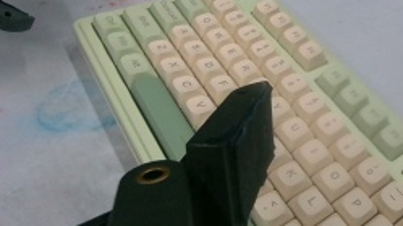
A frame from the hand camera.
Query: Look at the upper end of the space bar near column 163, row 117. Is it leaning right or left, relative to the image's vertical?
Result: Left.
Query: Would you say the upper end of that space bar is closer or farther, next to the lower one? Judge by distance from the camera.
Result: Farther.
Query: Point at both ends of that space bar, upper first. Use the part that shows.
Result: column 140, row 76 and column 186, row 156
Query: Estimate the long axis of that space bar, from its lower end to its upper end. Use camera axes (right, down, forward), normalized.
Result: [-0.42, -0.67, 0.61]
